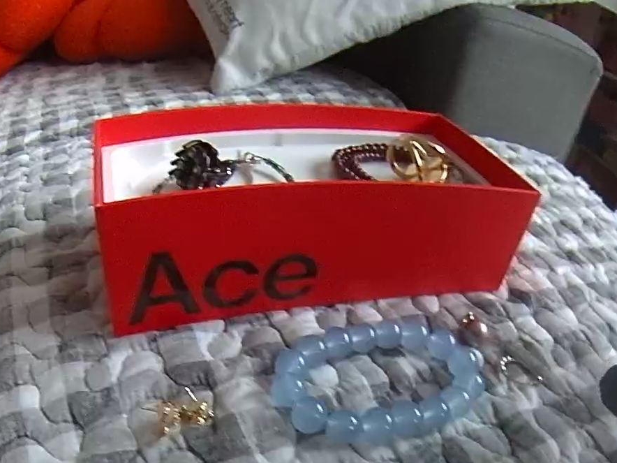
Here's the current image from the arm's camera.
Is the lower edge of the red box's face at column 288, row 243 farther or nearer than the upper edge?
farther

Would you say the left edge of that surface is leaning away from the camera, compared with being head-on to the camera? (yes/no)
no

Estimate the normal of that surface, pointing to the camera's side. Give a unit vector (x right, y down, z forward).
(0.32, 0.52, -0.79)

